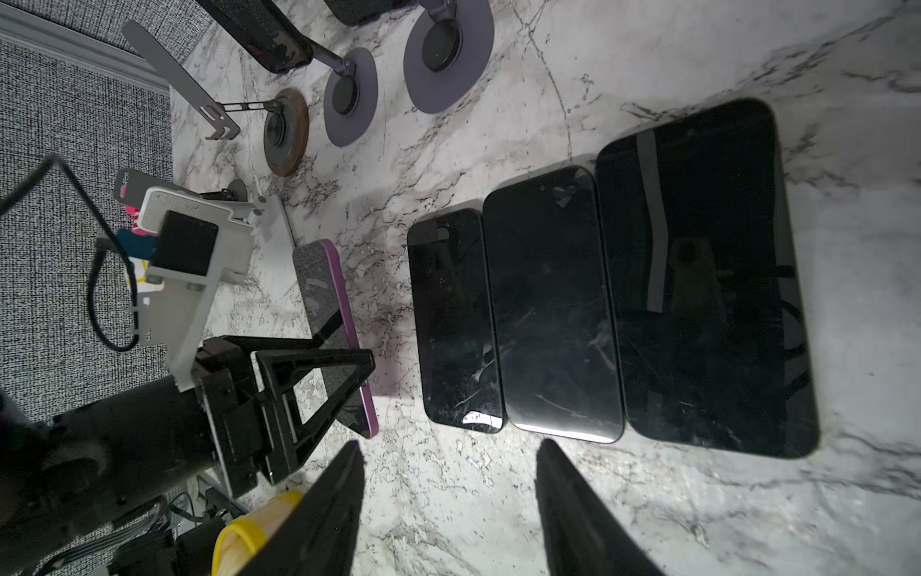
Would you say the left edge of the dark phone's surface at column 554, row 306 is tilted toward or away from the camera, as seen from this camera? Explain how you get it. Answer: Normal (right, down, forward): [-0.56, 0.06, -0.83]
Result: away
